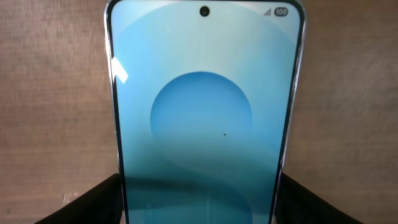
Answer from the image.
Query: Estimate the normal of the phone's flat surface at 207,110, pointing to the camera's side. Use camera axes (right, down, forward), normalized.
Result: (0.00, 0.28, -0.96)
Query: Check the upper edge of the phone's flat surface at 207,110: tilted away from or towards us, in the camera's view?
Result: towards
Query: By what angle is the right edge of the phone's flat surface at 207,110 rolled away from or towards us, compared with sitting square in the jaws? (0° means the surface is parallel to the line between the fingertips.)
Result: 0 degrees
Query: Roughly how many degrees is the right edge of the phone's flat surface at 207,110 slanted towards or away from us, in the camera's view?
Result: away by 2 degrees
